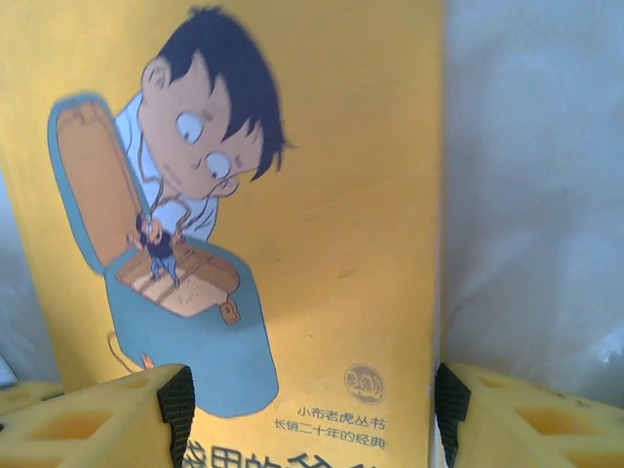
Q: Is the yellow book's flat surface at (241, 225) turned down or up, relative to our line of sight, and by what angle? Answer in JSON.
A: {"direction": "down", "degrees": 14}
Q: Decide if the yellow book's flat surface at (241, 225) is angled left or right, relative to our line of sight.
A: left
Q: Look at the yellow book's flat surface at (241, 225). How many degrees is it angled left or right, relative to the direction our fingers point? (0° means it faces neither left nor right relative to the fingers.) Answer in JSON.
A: {"direction": "left", "degrees": 23}
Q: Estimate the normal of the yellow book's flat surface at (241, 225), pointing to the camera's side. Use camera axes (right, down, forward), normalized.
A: (-0.38, 0.22, -0.90)
